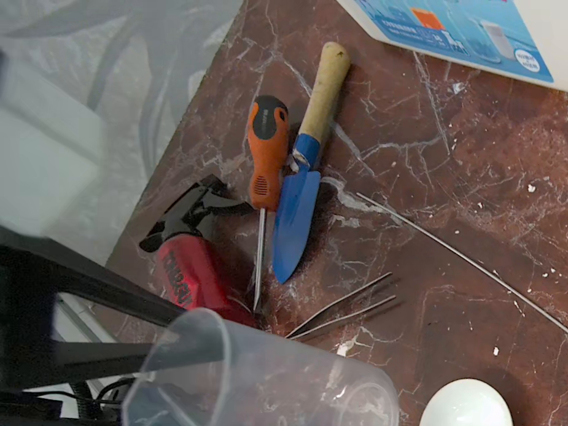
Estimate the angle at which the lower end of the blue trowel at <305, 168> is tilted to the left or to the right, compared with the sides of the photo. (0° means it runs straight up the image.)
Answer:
To the left by 14 deg.
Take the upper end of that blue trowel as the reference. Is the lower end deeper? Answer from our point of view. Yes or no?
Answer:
No.
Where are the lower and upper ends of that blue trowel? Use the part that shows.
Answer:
<277, 282> and <336, 42>
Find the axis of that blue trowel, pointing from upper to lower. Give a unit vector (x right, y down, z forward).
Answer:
x=-0.29, y=0.93, z=-0.21
